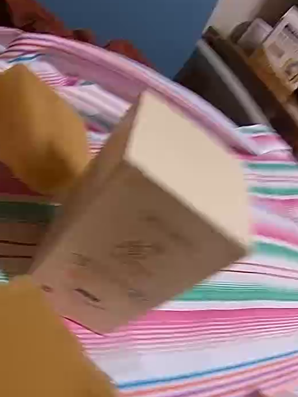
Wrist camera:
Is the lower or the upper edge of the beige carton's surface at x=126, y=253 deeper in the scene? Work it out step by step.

Normal (right, down, forward): (-0.12, 0.62, -0.77)
Result: The lower edge.

